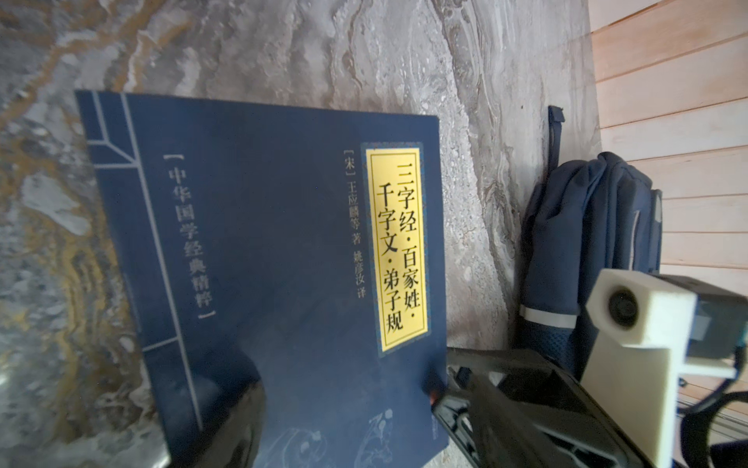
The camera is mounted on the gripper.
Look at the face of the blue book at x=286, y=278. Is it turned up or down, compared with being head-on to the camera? down
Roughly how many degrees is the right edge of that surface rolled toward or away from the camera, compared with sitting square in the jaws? away from the camera by 33 degrees
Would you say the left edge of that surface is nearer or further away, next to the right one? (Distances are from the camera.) nearer
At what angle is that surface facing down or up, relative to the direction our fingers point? up by 20 degrees
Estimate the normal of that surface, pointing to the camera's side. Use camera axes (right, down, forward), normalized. [0.58, 0.08, -0.81]
